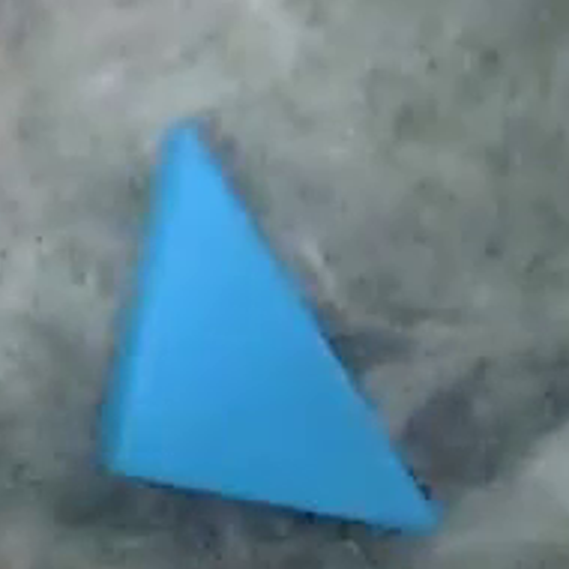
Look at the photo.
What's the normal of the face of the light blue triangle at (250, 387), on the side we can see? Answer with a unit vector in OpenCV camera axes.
[0.36, 0.03, -0.93]
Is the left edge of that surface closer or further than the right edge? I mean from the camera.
closer
